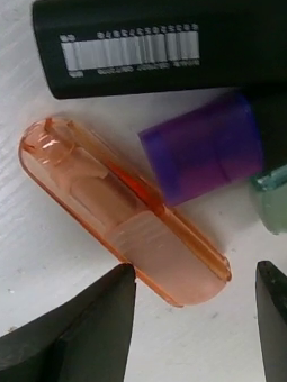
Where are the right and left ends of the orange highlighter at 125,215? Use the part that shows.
214,297 and 29,127
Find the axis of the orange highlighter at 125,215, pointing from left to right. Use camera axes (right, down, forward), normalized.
(0.64, 0.64, 0.43)
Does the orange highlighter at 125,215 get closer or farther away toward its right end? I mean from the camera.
Farther away
